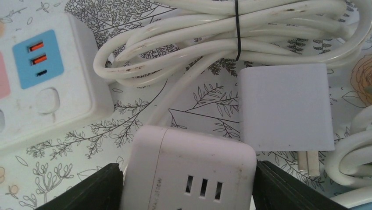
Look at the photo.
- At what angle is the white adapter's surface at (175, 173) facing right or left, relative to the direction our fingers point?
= 6° left.
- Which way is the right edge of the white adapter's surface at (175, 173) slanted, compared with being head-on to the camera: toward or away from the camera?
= Toward.
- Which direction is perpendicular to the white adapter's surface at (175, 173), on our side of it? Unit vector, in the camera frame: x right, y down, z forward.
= x=-0.12, y=-0.15, z=-0.98
